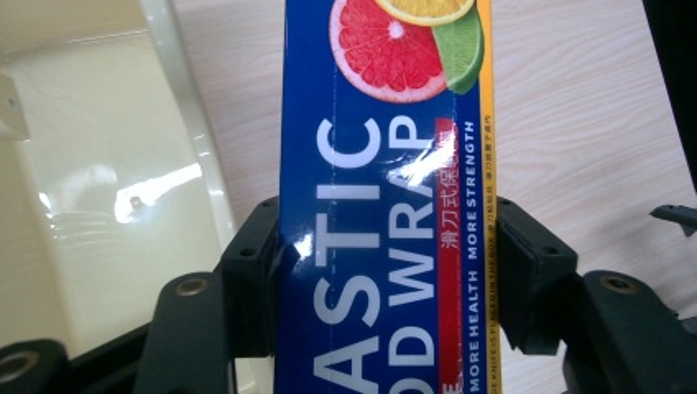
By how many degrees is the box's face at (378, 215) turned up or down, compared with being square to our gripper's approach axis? 24° up
